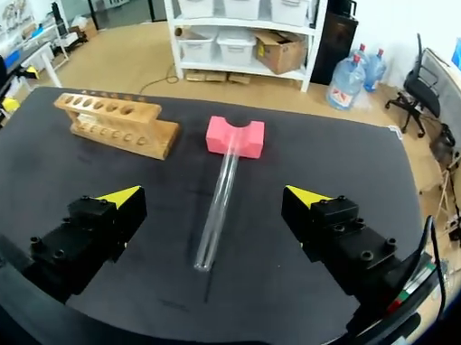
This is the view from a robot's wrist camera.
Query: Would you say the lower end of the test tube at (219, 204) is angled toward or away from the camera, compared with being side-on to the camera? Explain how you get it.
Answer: Ends: lower (201, 271); upper (236, 135)
Axis, upper to lower (right, down, forward): [-0.20, 0.89, -0.41]
Result: toward
